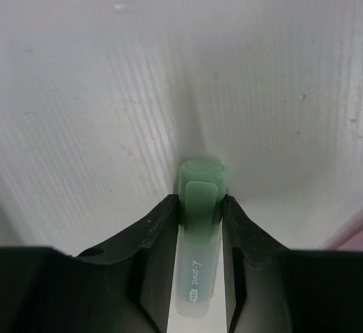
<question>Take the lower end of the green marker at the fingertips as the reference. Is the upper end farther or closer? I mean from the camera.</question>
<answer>closer</answer>
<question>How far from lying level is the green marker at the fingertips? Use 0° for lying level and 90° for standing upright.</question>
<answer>0 deg</answer>
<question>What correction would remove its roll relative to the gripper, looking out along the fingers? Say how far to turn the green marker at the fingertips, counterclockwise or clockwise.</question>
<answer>turn it counterclockwise by 3 deg</answer>
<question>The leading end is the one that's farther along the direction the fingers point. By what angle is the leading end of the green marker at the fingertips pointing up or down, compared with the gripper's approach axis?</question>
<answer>up by 68 deg</answer>
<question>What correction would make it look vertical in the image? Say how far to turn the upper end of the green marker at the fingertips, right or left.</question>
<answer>turn it left by 2 deg</answer>
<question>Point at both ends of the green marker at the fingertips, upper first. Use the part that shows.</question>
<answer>(202, 159) and (195, 317)</answer>
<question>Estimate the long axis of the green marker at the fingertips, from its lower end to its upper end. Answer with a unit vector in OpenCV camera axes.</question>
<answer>(0.00, -0.89, -0.46)</answer>
